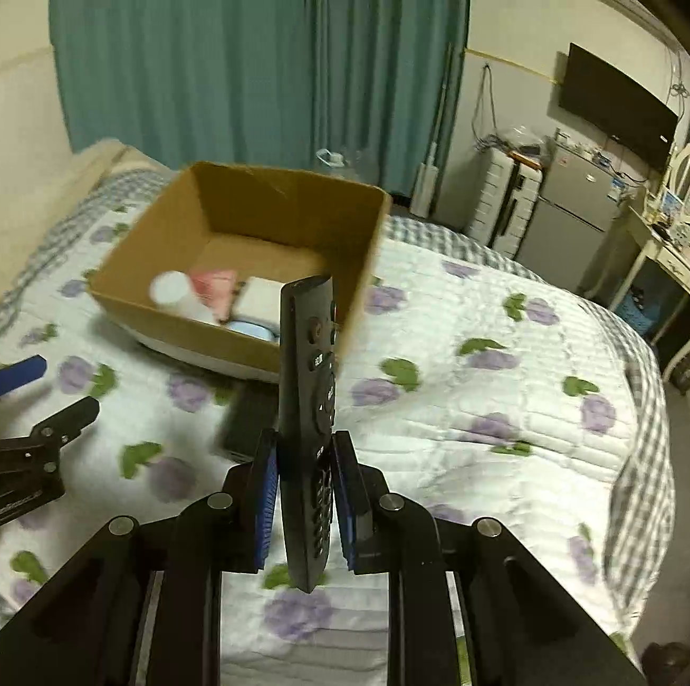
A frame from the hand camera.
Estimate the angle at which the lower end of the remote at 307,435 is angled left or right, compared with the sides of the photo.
0°.
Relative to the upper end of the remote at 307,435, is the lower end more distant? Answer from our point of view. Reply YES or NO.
YES
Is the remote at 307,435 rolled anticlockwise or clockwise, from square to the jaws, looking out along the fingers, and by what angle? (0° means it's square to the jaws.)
0°.
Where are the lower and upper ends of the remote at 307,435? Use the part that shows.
306,592 and 307,276
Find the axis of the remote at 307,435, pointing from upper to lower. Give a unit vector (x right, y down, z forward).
(-0.01, 1.00, 0.10)
